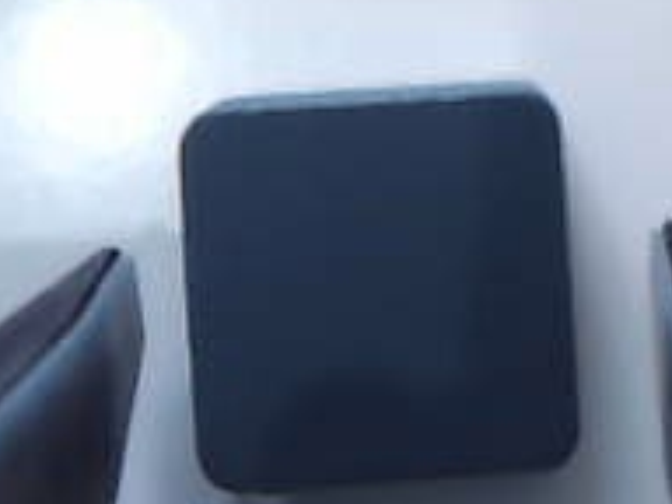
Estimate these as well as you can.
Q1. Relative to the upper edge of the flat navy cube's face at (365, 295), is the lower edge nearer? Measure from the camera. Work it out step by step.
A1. Normal (right, down, forward): x=-0.09, y=0.16, z=-0.98
Result: no

